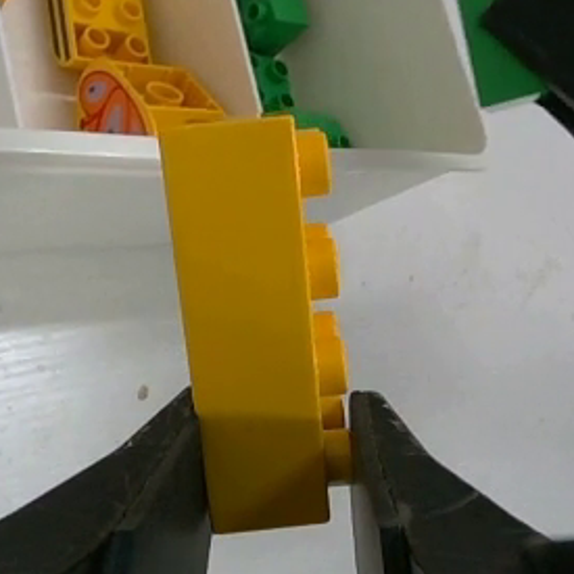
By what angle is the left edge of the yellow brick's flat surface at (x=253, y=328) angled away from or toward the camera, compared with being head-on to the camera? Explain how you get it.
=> Normal (right, down, forward): [-0.03, 0.23, -0.97]
Result: Away by 4°
